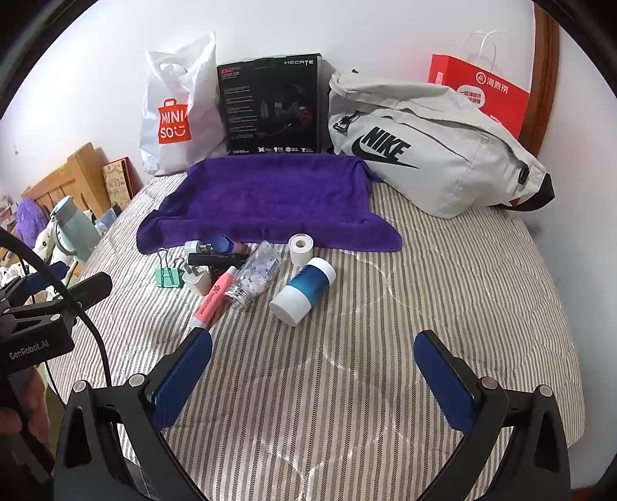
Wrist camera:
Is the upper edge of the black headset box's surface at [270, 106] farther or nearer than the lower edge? Nearer
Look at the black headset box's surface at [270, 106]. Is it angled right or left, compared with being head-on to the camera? Left
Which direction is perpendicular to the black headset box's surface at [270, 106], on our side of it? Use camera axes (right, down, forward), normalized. x=-0.13, y=0.73, z=-0.68
